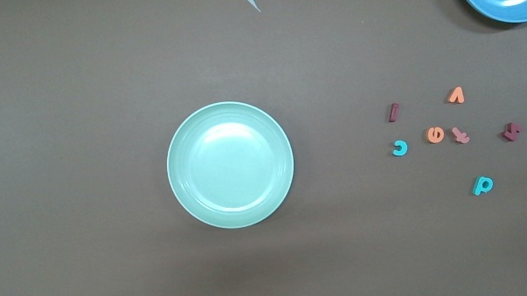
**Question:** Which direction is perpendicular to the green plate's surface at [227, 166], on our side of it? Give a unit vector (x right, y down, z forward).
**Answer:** [0.04, 0.01, -1.00]

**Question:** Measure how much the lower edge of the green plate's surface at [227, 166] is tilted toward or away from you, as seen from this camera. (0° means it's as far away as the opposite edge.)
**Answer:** 3° away

